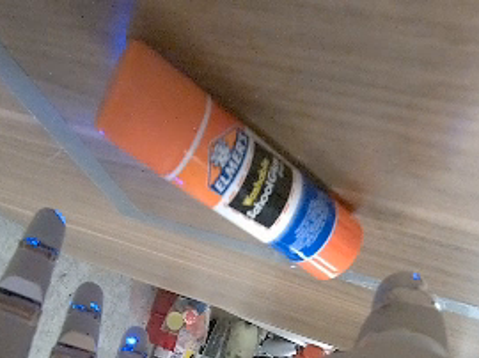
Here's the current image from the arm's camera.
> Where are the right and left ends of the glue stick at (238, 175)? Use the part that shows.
(352, 261) and (111, 79)
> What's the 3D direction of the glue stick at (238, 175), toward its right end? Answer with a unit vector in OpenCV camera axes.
(0.78, 0.51, 0.37)
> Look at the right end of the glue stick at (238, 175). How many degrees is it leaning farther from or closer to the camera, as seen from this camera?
24 degrees farther from the camera.
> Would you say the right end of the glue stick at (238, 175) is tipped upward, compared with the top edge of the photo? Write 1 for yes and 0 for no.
0
